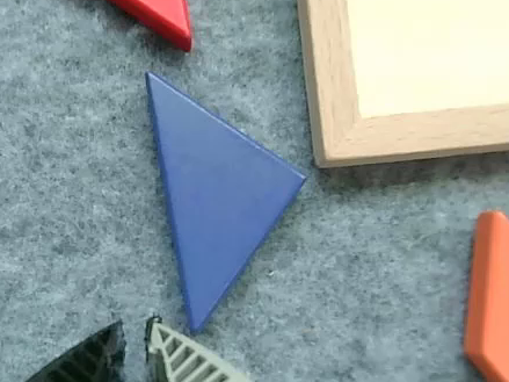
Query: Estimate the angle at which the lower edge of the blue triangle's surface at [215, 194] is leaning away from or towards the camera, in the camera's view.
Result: Towards by 10 degrees
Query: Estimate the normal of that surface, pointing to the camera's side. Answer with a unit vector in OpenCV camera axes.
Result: (0.13, -0.17, -0.98)
